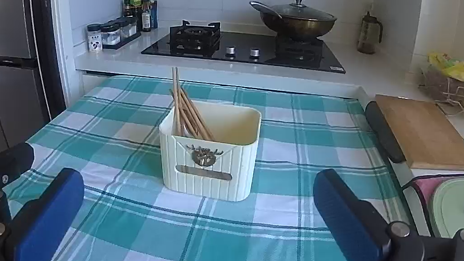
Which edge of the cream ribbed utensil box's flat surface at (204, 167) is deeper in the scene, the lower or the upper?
the lower edge
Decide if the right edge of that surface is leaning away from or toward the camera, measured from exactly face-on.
toward the camera
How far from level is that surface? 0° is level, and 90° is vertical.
90°
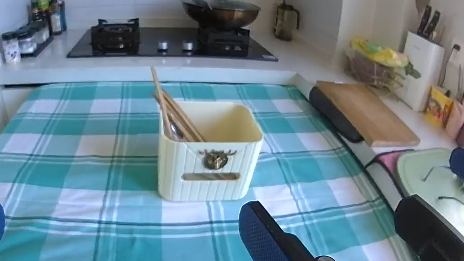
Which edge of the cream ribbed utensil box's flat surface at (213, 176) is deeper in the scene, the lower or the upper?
the lower edge
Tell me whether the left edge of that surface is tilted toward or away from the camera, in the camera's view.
toward the camera
